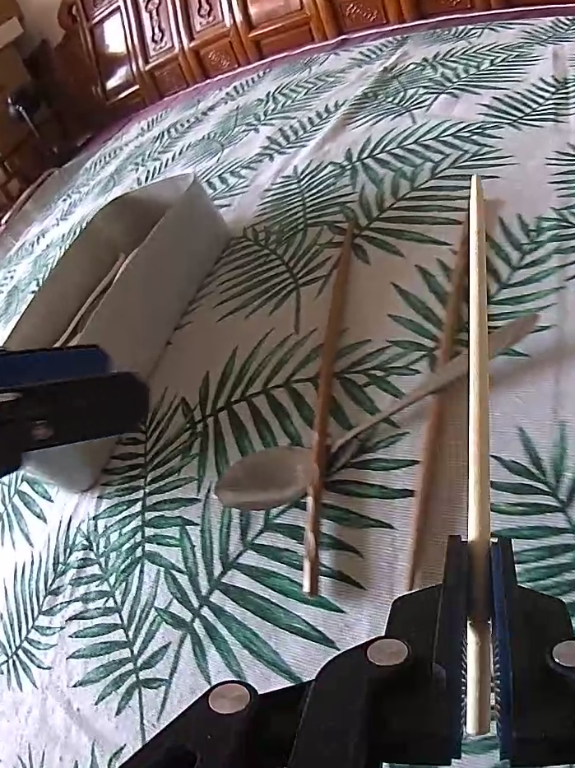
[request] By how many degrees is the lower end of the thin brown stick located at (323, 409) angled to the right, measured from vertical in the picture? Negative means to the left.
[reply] -6
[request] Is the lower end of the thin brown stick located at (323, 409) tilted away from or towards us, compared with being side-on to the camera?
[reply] towards us
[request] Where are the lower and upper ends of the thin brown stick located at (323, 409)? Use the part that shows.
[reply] (310, 595) and (350, 224)
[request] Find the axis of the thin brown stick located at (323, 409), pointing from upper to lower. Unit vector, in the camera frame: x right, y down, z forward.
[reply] (-0.13, 0.78, -0.61)
